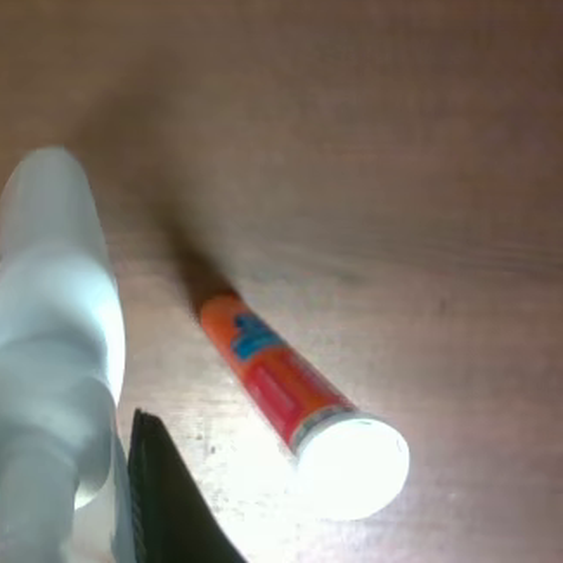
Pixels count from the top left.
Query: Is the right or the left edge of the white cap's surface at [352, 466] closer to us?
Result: Left
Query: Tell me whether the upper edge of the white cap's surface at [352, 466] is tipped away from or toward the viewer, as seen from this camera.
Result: Toward
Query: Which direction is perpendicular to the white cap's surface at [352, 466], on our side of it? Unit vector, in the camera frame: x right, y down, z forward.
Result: [0.32, 0.21, -0.92]
